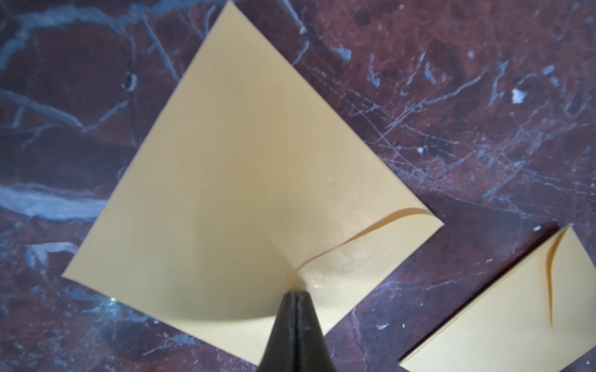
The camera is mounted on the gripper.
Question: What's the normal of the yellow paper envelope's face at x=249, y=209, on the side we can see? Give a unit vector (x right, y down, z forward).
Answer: (0.12, 0.33, -0.94)

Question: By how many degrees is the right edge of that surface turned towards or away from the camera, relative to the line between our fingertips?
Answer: away by 6 deg

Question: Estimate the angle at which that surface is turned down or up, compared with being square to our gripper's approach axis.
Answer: up by 8 deg

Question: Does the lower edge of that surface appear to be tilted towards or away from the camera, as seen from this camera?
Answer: away

